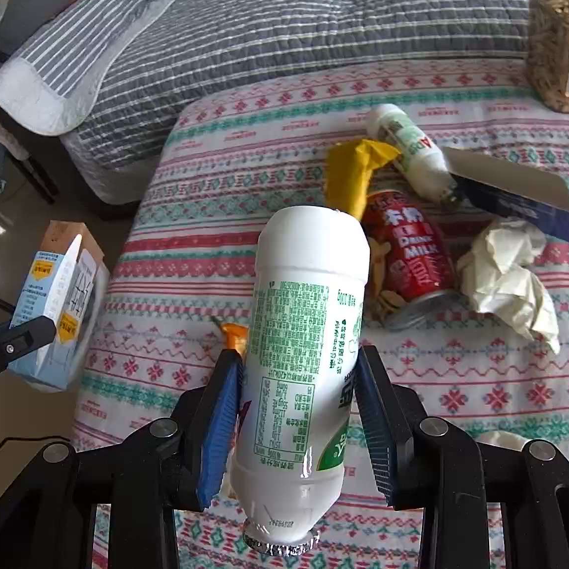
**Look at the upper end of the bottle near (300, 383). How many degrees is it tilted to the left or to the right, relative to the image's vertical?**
to the right by 8°

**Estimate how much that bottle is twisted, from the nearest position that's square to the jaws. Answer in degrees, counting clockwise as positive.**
8

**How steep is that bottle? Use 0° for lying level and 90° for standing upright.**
17°

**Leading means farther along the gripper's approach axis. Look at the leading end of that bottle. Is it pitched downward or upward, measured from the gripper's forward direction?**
upward

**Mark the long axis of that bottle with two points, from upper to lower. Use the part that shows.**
(322, 207) and (275, 555)

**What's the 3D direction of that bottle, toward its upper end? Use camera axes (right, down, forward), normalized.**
(0.13, -0.99, 0.06)

